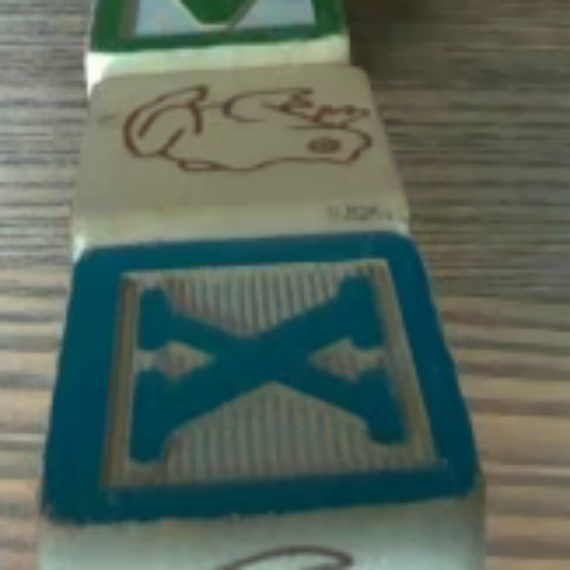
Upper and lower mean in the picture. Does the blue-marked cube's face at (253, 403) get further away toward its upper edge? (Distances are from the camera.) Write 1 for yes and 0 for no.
1
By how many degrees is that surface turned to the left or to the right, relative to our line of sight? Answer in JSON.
{"direction": "left", "degrees": 2}
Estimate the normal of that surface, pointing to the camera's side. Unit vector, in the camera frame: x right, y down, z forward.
x=-0.01, y=-0.77, z=-0.64
